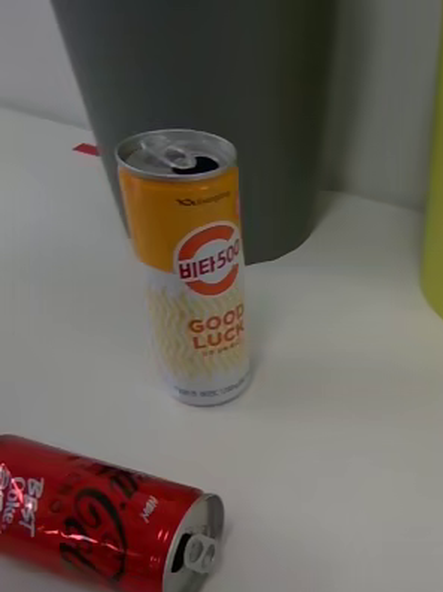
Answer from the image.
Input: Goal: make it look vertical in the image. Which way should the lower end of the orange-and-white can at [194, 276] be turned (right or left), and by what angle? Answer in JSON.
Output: {"turn": "left", "degrees": 10}
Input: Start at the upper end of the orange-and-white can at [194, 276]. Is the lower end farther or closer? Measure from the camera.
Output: Farther
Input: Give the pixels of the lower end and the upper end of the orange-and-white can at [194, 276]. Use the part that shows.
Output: [216, 403] and [168, 130]
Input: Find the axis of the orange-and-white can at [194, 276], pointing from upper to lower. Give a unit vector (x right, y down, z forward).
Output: (0.10, 0.85, 0.52)
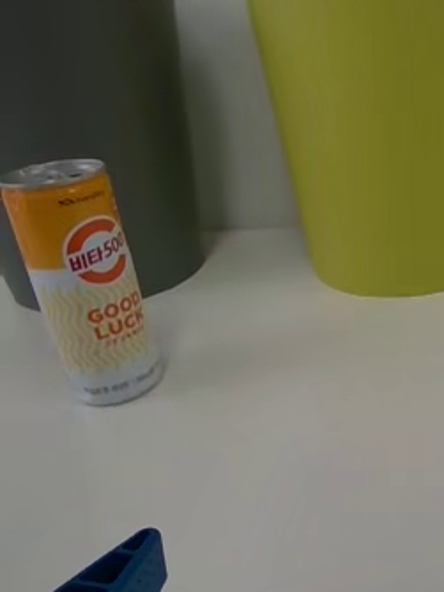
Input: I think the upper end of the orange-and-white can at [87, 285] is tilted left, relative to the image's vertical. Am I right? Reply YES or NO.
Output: YES
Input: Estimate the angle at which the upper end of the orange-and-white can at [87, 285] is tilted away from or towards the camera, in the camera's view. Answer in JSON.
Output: {"direction": "towards", "degrees": 21}
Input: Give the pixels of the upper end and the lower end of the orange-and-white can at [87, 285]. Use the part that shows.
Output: [48, 162] and [125, 400]
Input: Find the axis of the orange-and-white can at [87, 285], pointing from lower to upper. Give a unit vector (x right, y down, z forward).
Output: (-0.19, -0.90, -0.39)
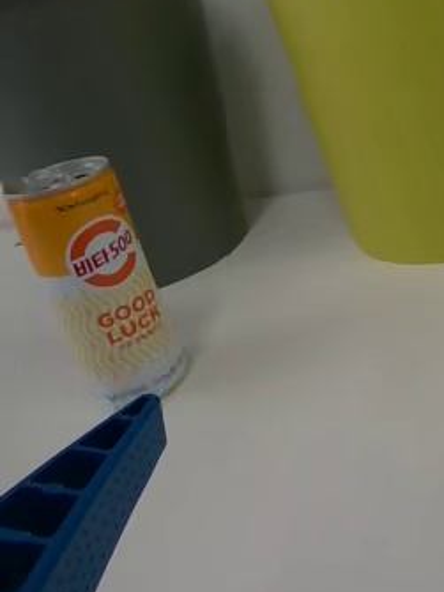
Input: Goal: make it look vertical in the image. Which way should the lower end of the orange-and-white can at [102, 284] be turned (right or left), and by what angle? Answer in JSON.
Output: {"turn": "left", "degrees": 23}
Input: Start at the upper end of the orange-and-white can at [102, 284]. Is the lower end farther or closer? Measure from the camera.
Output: Farther
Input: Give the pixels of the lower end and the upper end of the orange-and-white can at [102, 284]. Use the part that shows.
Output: [152, 400] and [51, 166]
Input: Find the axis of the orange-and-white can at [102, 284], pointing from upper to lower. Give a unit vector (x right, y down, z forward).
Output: (0.31, 0.85, 0.42)
